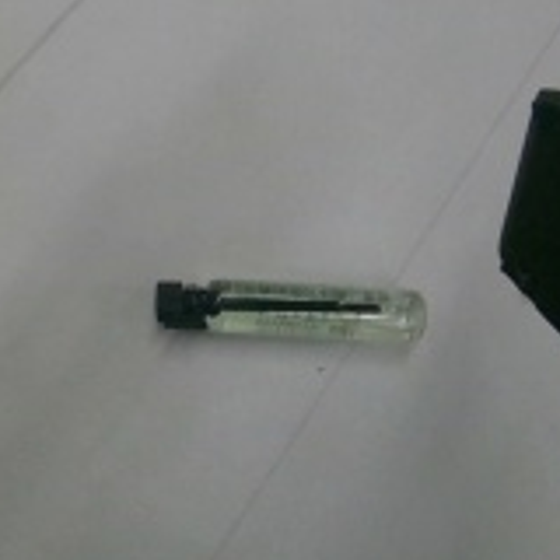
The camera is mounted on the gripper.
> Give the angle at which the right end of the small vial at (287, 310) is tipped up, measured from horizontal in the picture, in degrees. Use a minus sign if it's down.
-3
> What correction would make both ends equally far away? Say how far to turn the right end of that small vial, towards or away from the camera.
turn it 13 deg towards the camera
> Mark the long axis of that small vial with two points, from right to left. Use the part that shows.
(425, 317) and (158, 304)
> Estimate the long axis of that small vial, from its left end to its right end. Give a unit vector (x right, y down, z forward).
x=0.98, y=0.04, z=0.22
